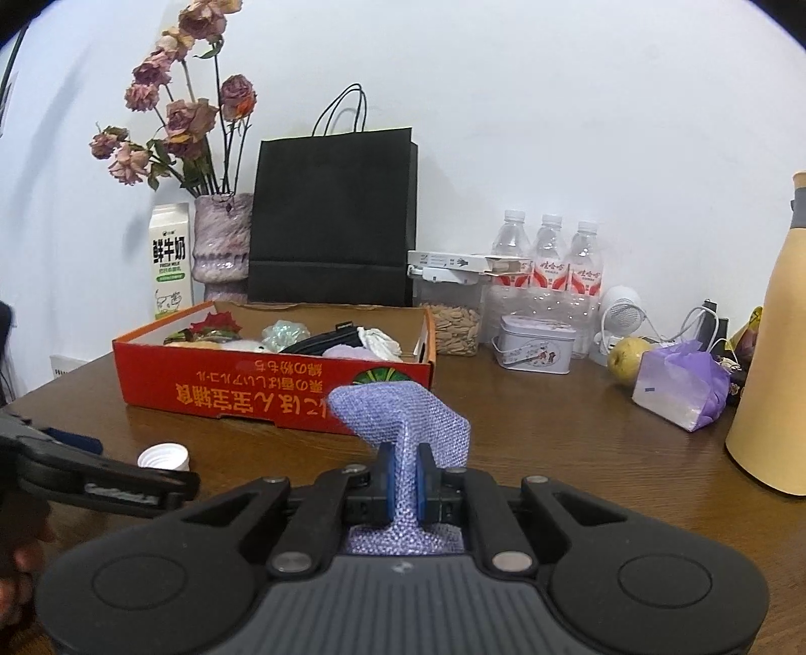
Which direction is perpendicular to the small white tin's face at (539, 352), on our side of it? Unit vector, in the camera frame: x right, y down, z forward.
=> (-0.07, 0.19, -0.98)
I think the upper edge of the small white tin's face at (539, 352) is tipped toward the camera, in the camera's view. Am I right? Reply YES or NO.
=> YES
